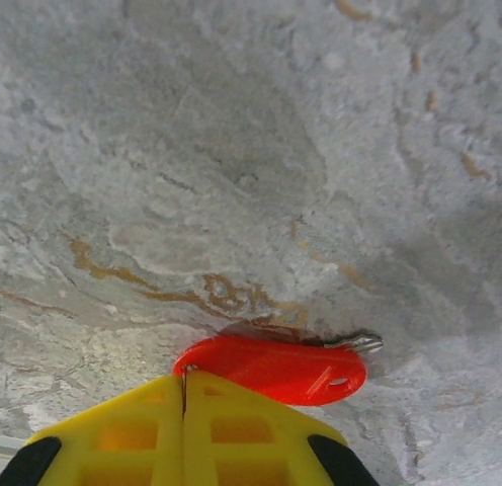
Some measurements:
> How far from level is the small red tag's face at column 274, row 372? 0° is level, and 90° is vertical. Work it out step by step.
Normal (right, down, forward): x=0.17, y=0.56, z=-0.81
Up: x=0.17, y=0.65, z=-0.74
Result: 7°
